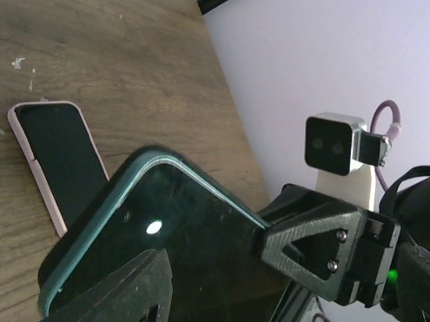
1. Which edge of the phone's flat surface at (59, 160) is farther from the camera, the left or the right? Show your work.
Normal (right, down, forward): [0.79, -0.33, -0.52]
Result: The right edge.
